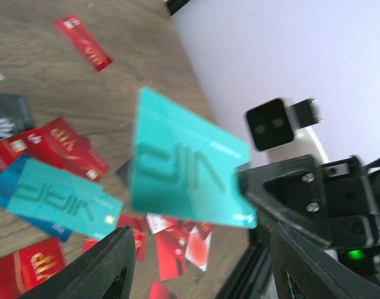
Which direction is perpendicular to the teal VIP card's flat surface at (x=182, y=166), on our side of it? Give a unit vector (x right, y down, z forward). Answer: [0.66, -0.21, -0.72]
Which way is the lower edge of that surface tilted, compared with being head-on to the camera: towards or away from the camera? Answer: Towards
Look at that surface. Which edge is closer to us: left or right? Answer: Left
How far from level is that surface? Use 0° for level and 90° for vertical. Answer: 17°
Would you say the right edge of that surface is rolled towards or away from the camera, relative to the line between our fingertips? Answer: Away
